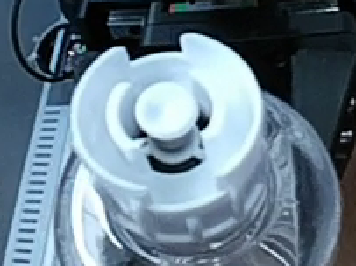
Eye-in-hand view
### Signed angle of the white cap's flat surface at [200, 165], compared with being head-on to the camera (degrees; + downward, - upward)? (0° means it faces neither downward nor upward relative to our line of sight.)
-4

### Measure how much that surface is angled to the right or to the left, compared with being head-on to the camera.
3 degrees left

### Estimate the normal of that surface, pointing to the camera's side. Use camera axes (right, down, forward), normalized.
(-0.08, -0.12, -0.99)

